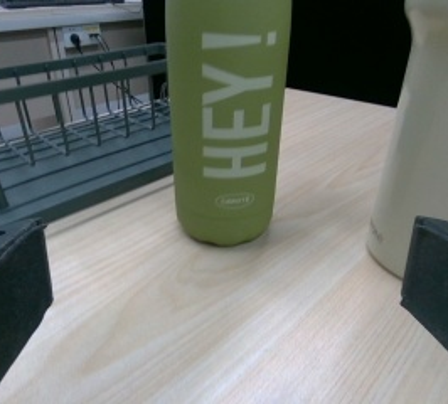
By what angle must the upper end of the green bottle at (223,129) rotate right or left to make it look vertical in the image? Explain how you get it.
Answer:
Ends: upper (229,0); lower (217,244)
Result: Turn it left by 3°.
